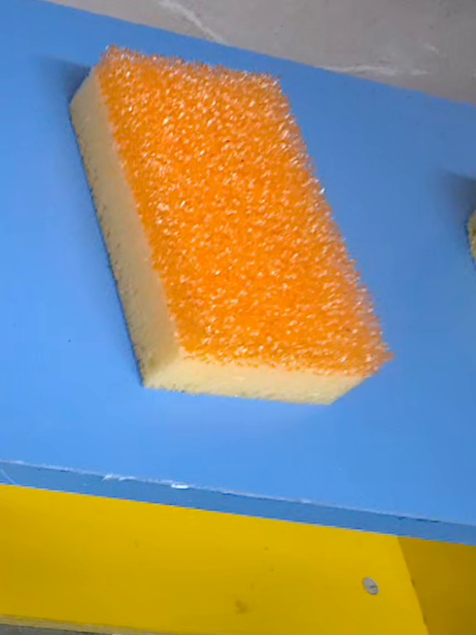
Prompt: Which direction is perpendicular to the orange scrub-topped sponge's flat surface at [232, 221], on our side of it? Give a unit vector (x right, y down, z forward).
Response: (0.64, -0.55, -0.53)

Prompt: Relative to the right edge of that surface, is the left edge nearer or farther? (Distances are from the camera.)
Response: Nearer.

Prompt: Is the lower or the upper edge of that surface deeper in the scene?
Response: Upper.

